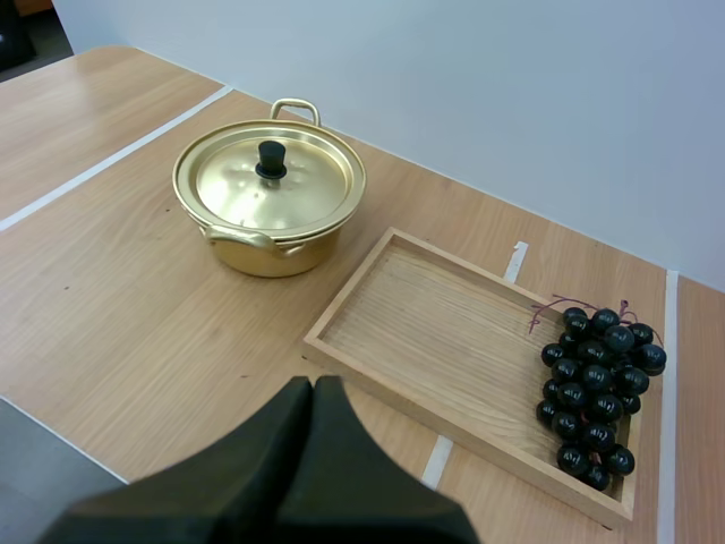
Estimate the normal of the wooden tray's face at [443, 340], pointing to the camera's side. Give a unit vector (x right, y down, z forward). (0.12, -0.64, -0.76)
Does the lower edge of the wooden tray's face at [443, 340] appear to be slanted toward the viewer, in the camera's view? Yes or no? yes
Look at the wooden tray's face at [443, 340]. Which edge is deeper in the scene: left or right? the right edge
